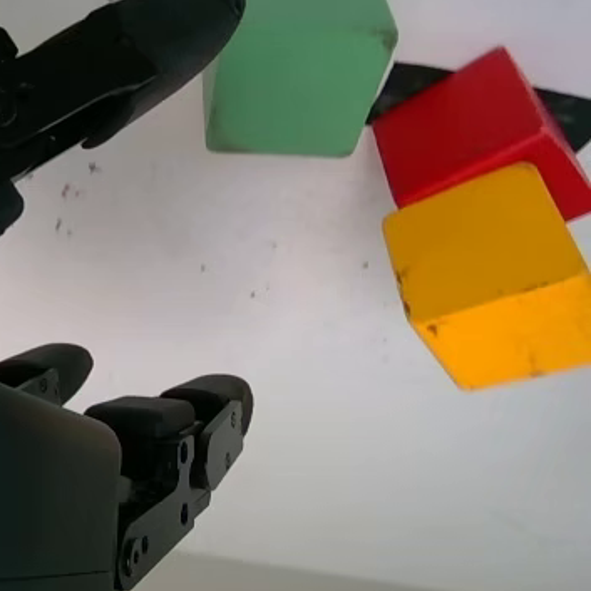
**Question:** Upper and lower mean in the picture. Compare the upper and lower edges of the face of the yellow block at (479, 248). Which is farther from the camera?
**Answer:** The upper edge.

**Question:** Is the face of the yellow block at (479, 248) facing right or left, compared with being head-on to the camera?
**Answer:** Left.

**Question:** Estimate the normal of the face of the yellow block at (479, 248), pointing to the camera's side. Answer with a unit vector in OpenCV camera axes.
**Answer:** (-0.45, -0.49, -0.75)

